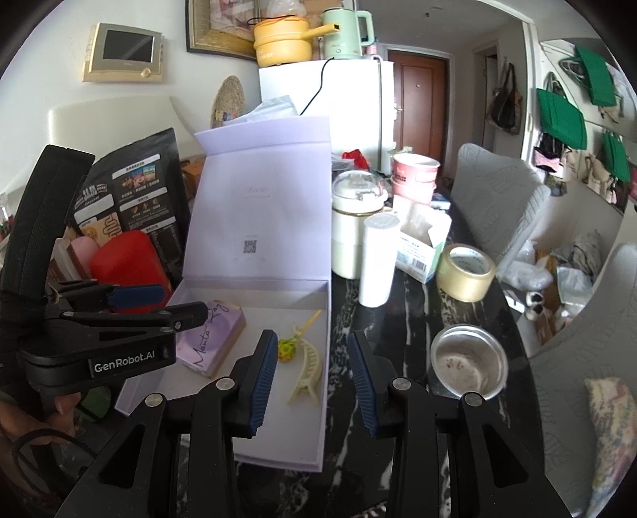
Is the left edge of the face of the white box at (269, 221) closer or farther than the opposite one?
Farther.
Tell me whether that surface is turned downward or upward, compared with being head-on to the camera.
Upward.
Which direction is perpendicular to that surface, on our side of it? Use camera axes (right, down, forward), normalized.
[-0.08, -0.24, -0.97]
